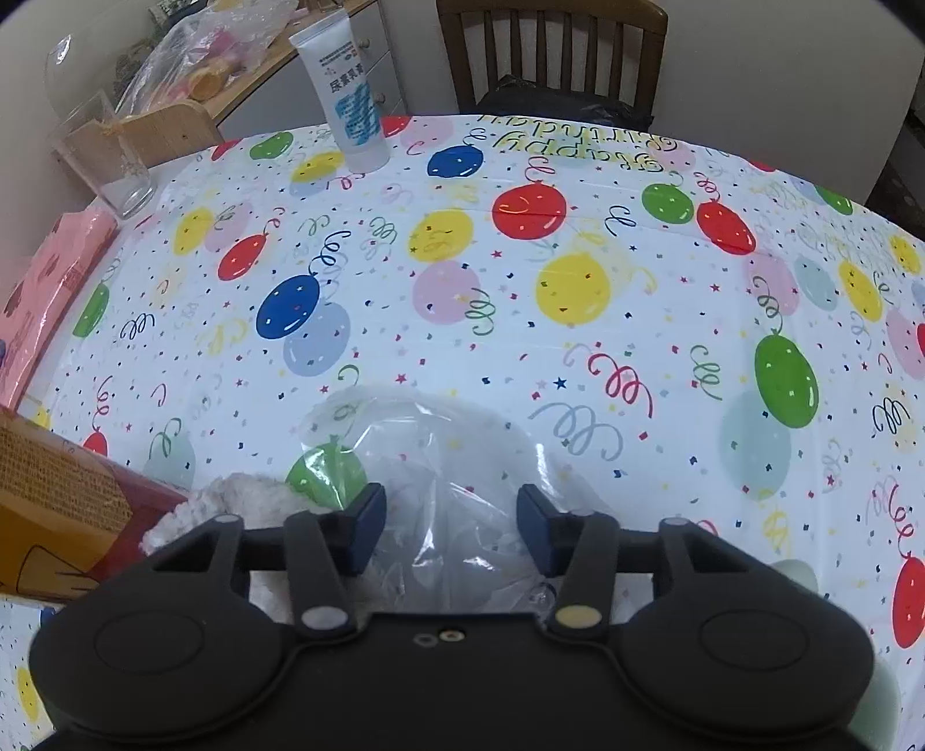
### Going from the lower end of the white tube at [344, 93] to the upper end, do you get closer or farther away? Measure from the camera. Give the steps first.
Ends: upper [316, 17]; lower [372, 171]
Axis, lower to upper (right, down, forward): [-0.16, -0.52, -0.84]
Result: closer

